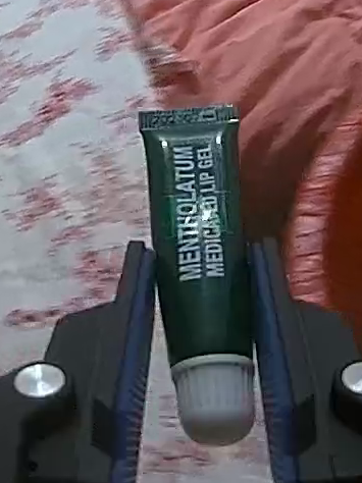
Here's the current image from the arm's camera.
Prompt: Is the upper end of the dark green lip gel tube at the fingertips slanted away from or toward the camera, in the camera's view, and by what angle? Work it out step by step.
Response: Ends: upper (186, 106); lower (219, 446)
Axis, lower to upper (right, down, forward): (-0.07, -0.88, 0.46)
Result: 26° away

